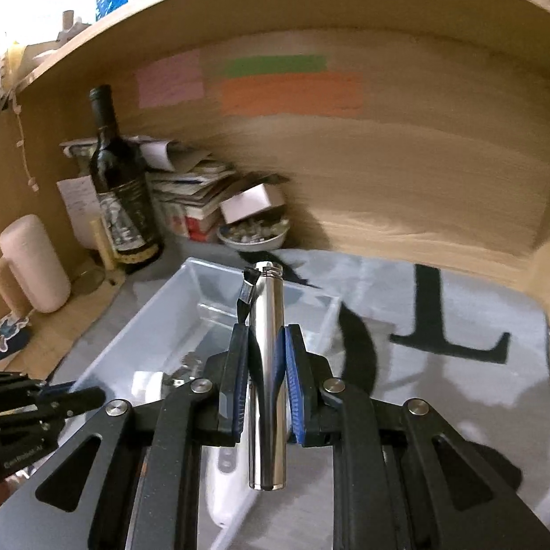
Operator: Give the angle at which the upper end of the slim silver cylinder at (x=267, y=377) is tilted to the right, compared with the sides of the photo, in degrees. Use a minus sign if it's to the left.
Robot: 0
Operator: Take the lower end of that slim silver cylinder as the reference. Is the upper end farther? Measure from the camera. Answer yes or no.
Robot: Yes
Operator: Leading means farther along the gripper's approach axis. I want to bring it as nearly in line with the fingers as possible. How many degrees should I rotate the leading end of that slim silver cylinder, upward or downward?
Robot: Turn it 41 degrees down
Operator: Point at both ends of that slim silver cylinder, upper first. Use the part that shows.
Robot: (x=266, y=262) and (x=267, y=490)
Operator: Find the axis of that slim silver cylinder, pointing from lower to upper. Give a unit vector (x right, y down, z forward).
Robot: [-0.02, -0.85, 0.53]
